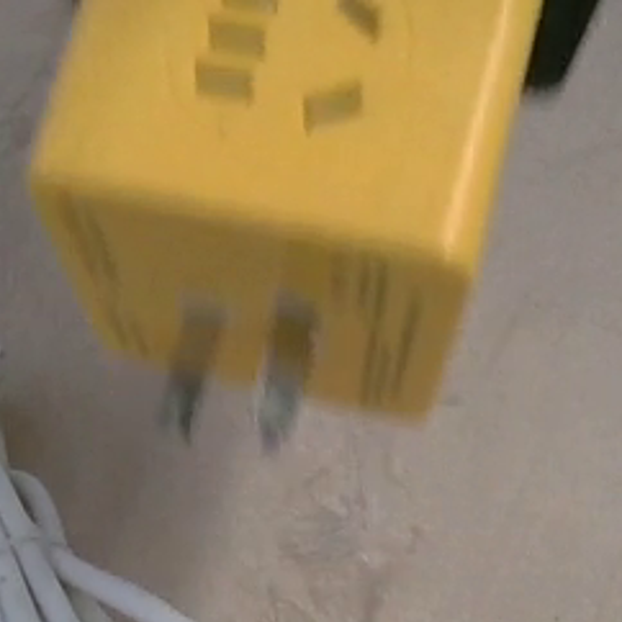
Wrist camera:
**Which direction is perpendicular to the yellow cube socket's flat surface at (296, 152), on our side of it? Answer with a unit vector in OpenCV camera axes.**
[0.00, -0.41, -0.91]

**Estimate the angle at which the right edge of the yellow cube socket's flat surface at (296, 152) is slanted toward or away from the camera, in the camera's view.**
1° toward

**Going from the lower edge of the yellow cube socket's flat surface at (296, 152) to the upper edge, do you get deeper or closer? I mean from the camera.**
deeper

